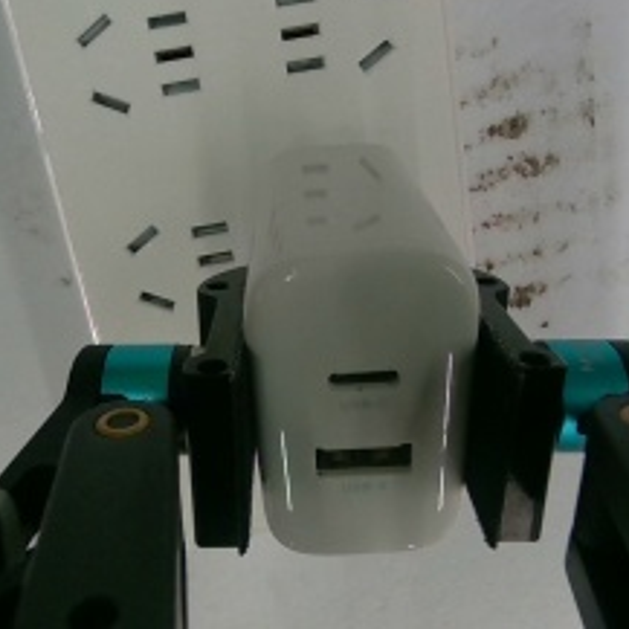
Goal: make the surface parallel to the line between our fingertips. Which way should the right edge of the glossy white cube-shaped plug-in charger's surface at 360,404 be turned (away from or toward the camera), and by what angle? turn it 1 degree toward the camera
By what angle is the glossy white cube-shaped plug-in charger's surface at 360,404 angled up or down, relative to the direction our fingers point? 3 degrees down
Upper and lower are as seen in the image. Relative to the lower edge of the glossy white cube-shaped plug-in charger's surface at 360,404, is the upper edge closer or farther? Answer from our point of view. closer
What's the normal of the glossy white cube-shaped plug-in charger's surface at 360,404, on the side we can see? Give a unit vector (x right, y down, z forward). x=0.07, y=0.40, z=-0.91
